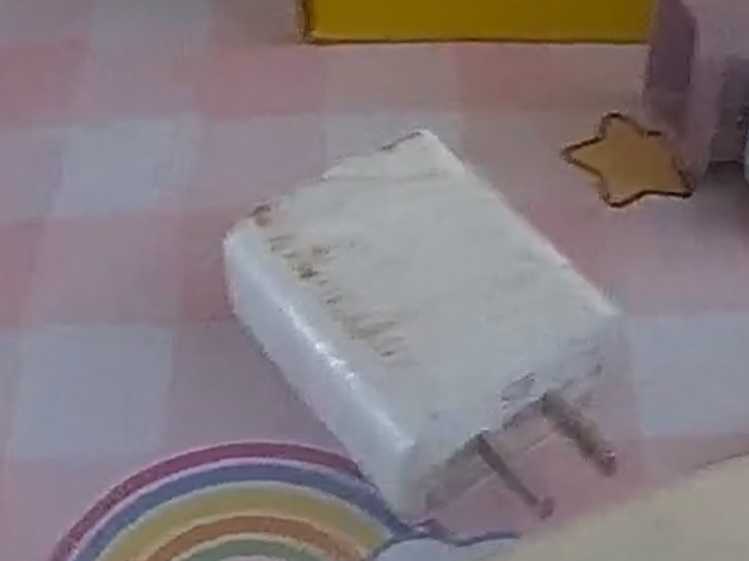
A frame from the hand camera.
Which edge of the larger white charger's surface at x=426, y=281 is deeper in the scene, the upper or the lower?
Upper
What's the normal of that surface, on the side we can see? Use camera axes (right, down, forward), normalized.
x=-0.02, y=-0.62, z=-0.78
